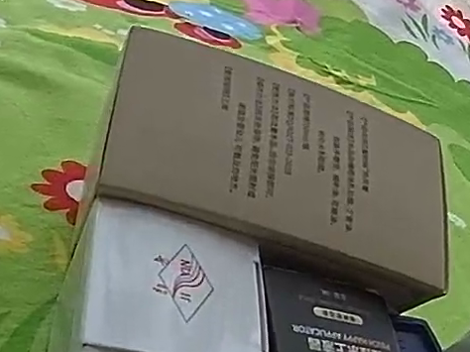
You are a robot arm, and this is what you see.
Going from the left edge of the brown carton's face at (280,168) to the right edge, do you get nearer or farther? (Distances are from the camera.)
farther
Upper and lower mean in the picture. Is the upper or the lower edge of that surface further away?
upper
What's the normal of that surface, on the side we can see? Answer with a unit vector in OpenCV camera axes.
[0.37, -0.41, -0.83]
